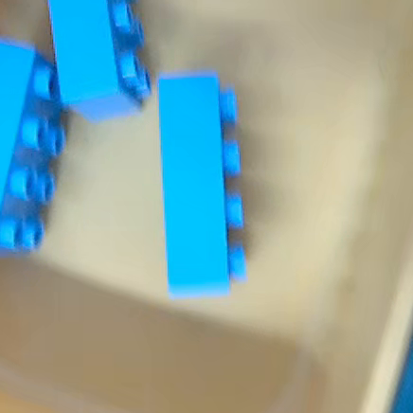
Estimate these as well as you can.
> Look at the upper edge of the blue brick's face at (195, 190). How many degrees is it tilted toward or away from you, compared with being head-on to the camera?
Away by 5 deg
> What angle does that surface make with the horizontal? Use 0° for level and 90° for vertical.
2 deg
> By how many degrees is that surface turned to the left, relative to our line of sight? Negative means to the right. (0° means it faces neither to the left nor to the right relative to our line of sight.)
7
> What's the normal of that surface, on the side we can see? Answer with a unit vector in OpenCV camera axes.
x=-0.10, y=-0.06, z=-0.99
